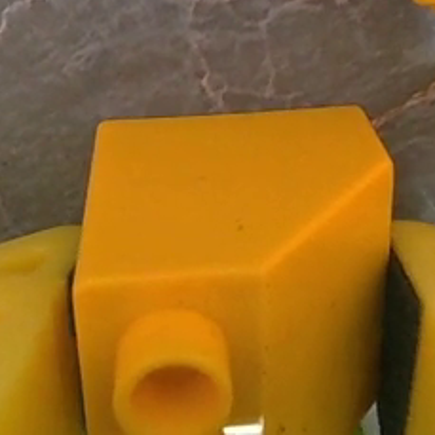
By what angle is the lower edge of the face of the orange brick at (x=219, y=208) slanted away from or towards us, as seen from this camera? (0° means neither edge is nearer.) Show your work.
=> Normal (right, down, forward): [-0.03, -0.76, -0.64]
Result: Towards us by 51 degrees.
